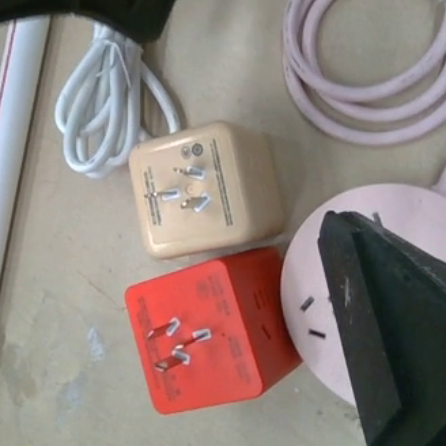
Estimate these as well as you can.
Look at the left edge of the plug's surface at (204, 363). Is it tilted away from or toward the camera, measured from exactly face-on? away
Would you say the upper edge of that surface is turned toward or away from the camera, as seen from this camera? toward
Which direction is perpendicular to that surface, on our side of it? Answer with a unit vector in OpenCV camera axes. [-0.45, 0.07, -0.89]
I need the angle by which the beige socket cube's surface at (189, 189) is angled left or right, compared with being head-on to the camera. left by 24 degrees
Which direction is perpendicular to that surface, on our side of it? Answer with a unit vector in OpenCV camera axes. [-0.35, 0.04, -0.94]
